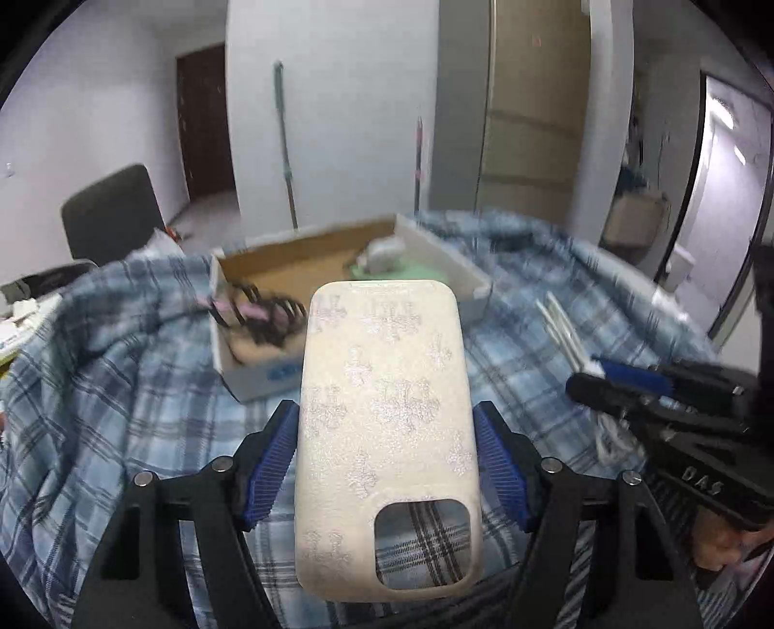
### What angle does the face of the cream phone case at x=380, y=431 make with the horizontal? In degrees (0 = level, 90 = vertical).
17°

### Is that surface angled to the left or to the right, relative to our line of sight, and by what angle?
0°

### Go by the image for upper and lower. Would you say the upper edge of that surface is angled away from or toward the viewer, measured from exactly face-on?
away from the viewer

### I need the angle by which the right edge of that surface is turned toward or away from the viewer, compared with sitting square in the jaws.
away from the viewer by 1°

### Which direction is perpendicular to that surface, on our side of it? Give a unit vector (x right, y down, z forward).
x=0.03, y=-0.58, z=-0.82

